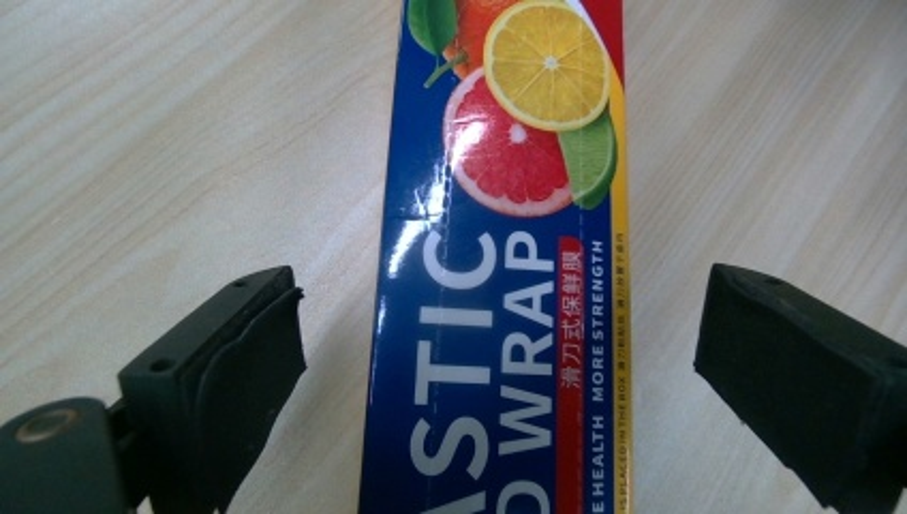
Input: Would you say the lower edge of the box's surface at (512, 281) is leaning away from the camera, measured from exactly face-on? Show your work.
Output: Normal (right, down, forward): (0.12, -0.20, -0.97)
Result: no
